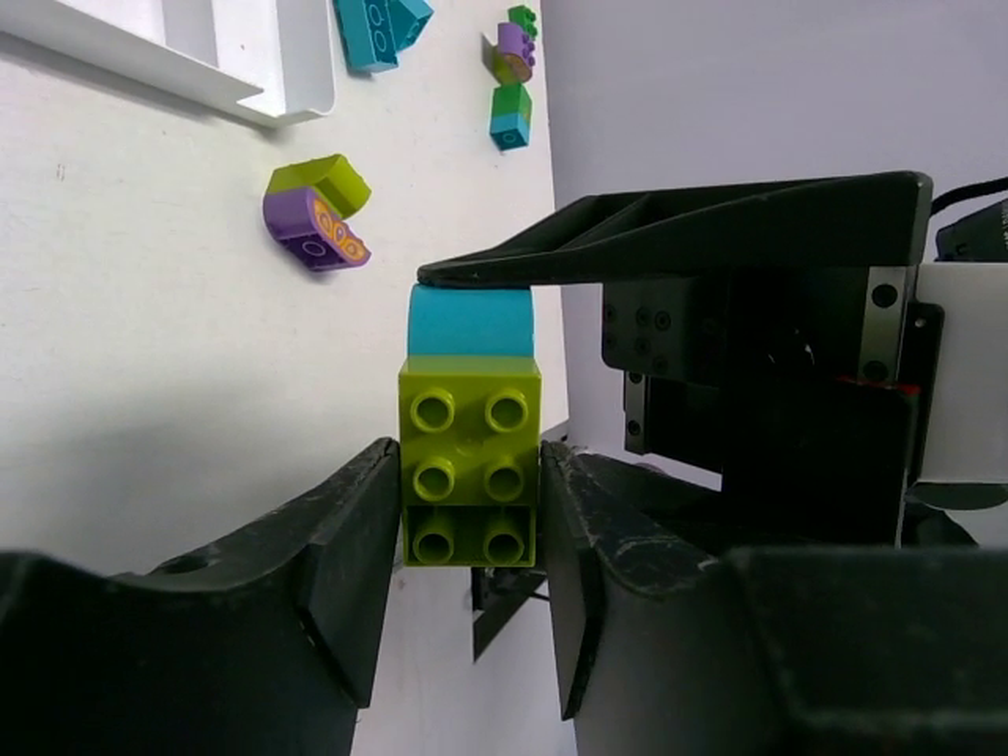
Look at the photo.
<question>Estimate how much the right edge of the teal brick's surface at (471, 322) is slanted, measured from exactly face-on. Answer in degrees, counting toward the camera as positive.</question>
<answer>-1</answer>
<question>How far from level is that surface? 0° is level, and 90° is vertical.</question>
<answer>63 degrees</answer>
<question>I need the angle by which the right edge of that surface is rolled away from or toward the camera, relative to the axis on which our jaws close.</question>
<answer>3 degrees away</answer>
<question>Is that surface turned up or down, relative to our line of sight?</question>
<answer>up</answer>
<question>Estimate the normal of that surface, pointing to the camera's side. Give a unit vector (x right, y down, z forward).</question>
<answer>(0.07, -0.30, -0.95)</answer>
